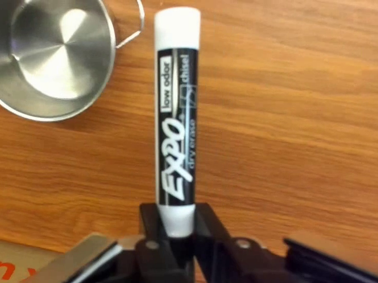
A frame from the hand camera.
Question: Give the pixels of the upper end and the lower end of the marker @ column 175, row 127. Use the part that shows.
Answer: column 179, row 7 and column 171, row 237

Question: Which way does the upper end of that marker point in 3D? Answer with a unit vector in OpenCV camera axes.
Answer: (0.03, -0.99, -0.10)

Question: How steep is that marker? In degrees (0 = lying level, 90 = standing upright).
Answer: 10 degrees.

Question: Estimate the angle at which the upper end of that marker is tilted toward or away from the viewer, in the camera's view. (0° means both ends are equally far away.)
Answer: Toward the viewer by 4 degrees.

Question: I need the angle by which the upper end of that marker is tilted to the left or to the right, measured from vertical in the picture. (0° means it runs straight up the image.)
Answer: To the right by 2 degrees.

